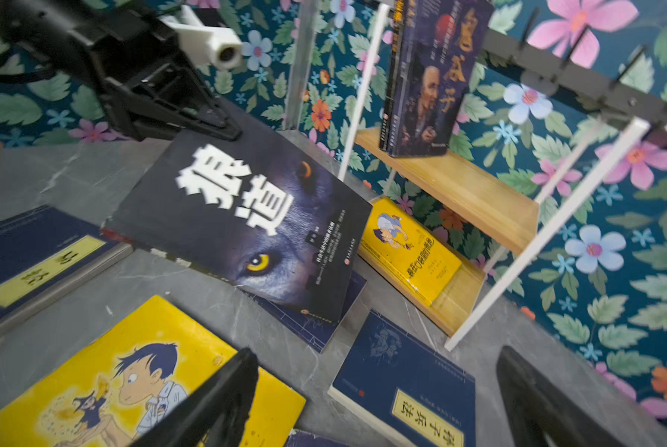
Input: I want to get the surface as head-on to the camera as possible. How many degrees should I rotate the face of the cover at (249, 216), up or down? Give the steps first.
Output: Normal (right, down, forward): [0.49, -0.18, -0.85]
Result: Turn it 12° down.
